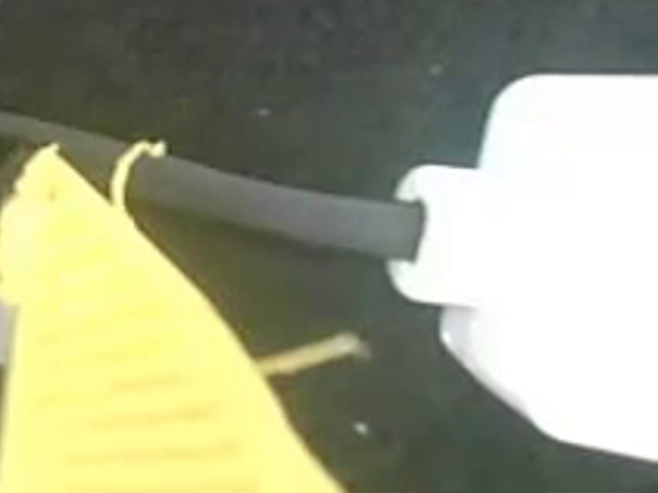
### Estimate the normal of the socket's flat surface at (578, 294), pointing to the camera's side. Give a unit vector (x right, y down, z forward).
[-0.40, 0.13, -0.91]

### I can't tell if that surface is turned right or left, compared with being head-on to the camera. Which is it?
Left.

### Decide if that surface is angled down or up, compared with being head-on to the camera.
Down.

